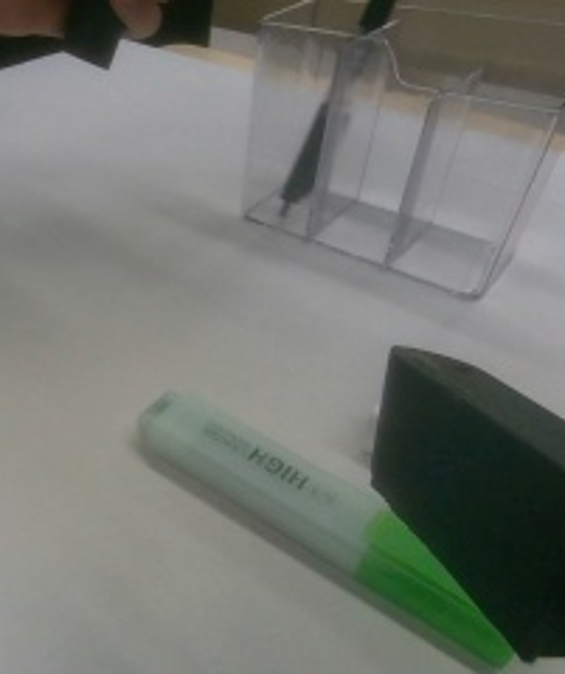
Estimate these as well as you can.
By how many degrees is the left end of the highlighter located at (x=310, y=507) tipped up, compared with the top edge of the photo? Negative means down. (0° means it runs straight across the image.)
33

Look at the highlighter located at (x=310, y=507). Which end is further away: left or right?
left

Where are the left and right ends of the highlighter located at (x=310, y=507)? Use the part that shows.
(x=148, y=403) and (x=519, y=642)

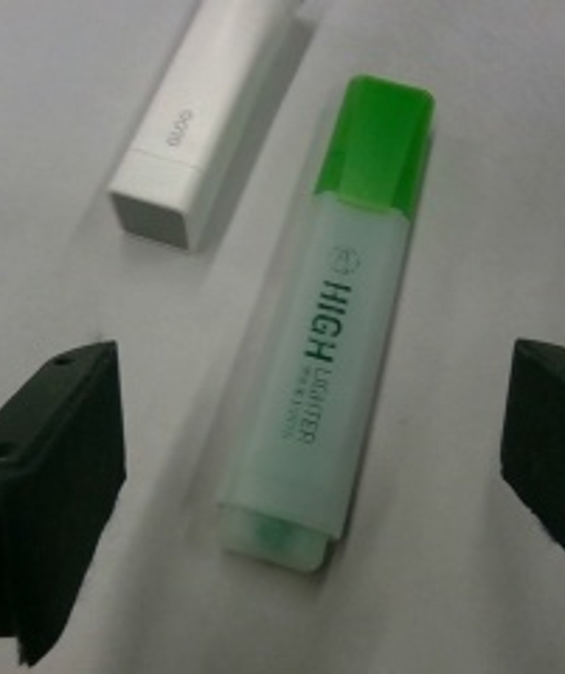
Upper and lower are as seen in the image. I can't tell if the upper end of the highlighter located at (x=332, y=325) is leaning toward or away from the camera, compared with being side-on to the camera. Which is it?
away

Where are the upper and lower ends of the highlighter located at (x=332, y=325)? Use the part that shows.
(x=399, y=83) and (x=267, y=560)

